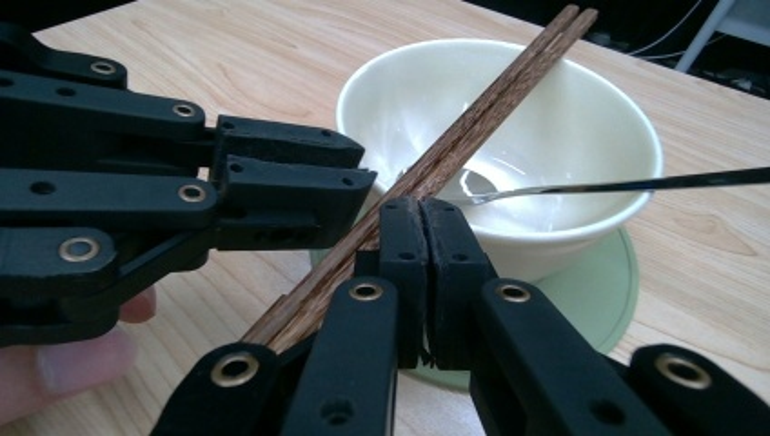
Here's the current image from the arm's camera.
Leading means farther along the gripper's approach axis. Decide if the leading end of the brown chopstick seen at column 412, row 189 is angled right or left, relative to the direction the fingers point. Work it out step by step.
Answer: Ends: upper column 591, row 8; lower column 252, row 350
Axis, lower to upper (right, down, forward): [0.62, -0.63, 0.48]
Fingers: [-0.01, -0.31, 0.95]
Result: right
